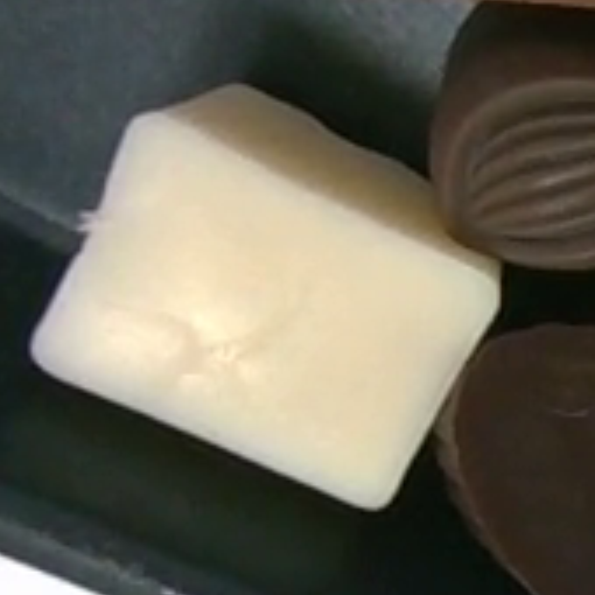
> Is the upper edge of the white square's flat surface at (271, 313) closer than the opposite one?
yes
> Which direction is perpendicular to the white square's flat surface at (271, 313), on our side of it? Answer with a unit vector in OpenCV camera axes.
(-0.27, 0.41, -0.87)
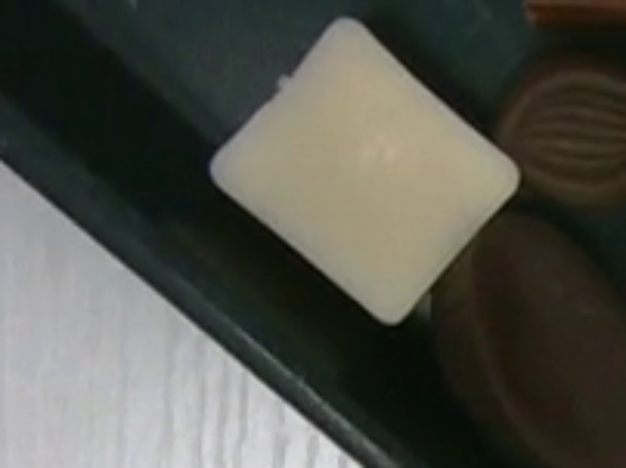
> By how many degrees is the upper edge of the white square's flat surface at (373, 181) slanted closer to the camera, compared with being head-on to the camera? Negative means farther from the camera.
1
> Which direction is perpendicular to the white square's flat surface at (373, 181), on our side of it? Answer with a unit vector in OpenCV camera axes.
(-0.13, 0.06, -0.99)
